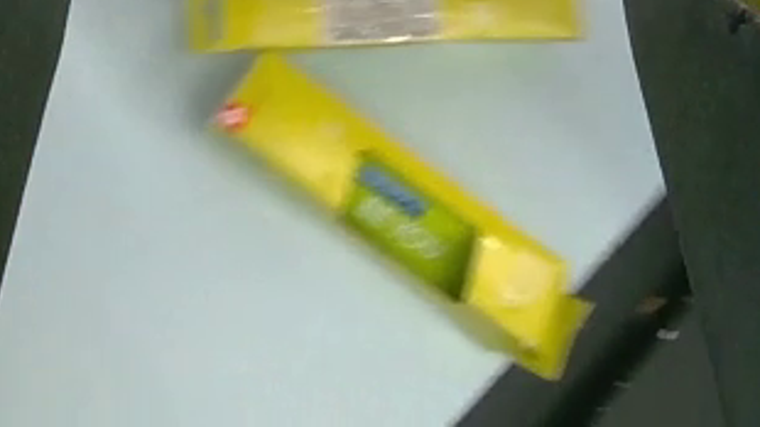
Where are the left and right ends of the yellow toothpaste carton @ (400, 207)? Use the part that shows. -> (243, 79) and (574, 347)
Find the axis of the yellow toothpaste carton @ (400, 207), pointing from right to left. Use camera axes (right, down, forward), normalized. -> x=-0.76, y=-0.58, z=-0.30
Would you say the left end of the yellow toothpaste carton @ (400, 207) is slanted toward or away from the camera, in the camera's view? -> Toward.
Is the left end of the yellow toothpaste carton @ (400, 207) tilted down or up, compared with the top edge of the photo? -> Up.
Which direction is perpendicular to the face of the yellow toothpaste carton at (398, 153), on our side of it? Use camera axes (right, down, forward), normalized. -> x=0.31, y=0.04, z=-0.95
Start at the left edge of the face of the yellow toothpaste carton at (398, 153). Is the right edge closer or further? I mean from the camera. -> Further.
